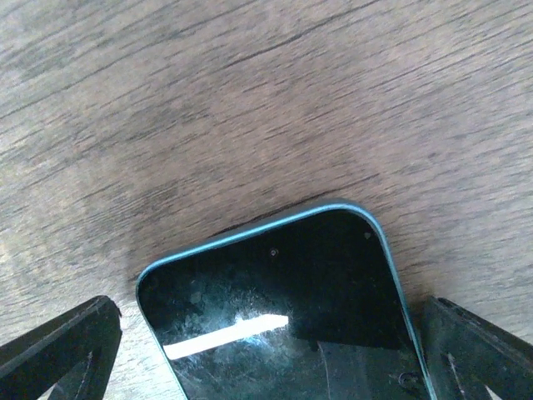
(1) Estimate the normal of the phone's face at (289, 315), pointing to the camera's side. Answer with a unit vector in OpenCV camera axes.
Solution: x=-0.09, y=0.23, z=-0.97
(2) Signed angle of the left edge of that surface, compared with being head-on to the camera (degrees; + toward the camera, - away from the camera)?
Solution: -2
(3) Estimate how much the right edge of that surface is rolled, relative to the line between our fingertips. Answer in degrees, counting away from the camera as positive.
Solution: -4
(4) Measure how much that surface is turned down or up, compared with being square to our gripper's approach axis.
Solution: 12° up.
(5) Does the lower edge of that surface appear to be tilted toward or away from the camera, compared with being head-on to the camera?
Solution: Away.
